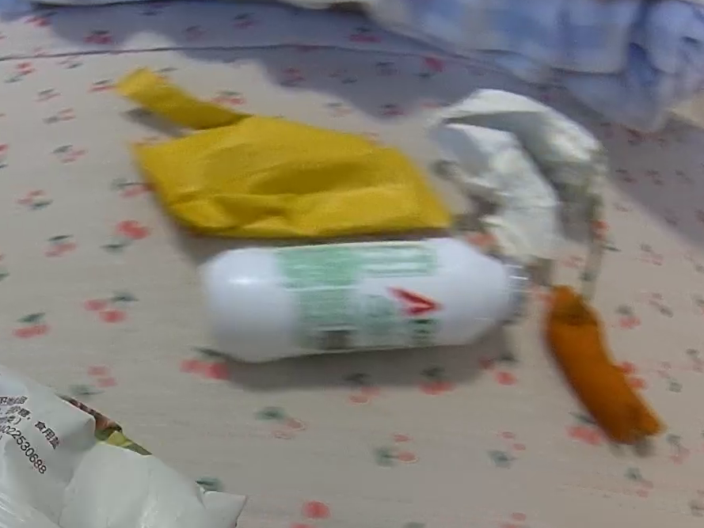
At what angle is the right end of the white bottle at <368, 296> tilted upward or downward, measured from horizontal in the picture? 5° up
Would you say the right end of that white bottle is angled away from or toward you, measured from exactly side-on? away
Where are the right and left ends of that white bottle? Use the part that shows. <527, 286> and <207, 313>
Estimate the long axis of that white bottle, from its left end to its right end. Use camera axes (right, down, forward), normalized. x=0.95, y=-0.11, z=0.28
